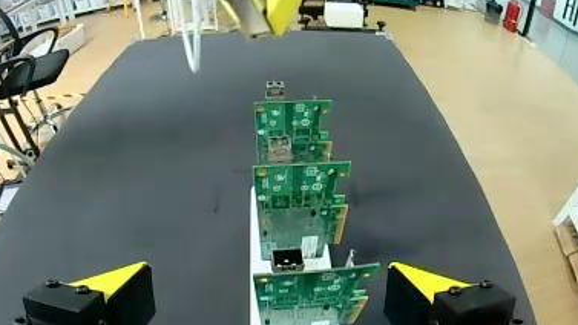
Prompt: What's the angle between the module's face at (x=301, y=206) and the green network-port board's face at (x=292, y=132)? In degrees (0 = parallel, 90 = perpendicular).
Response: 5 deg.

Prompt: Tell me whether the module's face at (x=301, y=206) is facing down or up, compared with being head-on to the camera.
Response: Down.

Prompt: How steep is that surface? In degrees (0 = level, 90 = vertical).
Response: 86 deg.

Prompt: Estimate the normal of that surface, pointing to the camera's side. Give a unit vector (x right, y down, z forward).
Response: [-0.01, 0.64, -0.77]

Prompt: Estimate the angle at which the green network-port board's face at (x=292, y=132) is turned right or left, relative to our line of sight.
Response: Right by 4 deg.

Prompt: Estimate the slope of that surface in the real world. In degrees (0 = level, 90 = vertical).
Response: 89 deg.

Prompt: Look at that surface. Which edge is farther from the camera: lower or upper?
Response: Lower.

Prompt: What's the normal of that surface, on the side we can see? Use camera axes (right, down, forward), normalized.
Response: [0.05, 0.67, -0.74]

